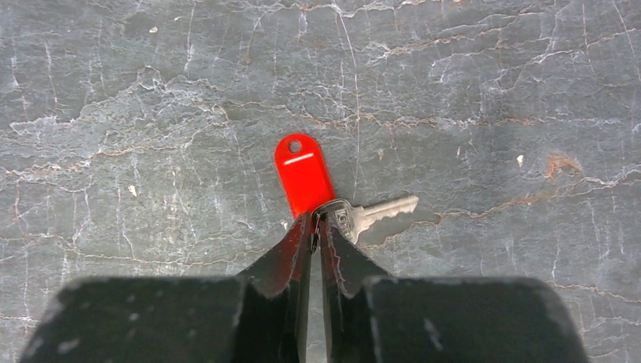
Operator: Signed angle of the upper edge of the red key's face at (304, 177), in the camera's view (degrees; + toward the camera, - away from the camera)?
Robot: -1
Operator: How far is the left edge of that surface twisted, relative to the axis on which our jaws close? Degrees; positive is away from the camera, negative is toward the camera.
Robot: 0
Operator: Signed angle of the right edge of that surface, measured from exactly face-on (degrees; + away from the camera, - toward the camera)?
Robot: -3
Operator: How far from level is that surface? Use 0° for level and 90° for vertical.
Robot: 5 degrees
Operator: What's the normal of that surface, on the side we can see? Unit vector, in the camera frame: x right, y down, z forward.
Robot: [0.00, 0.00, -1.00]
